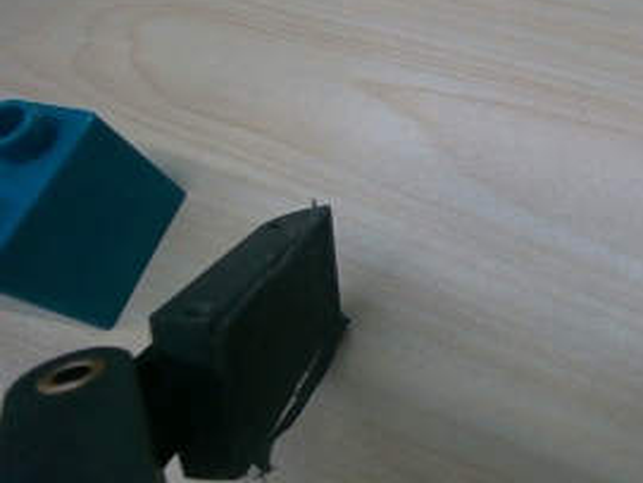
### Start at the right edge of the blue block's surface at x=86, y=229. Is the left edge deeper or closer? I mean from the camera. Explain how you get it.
Normal (right, down, forward): [0.90, 0.19, -0.38]
Result: closer

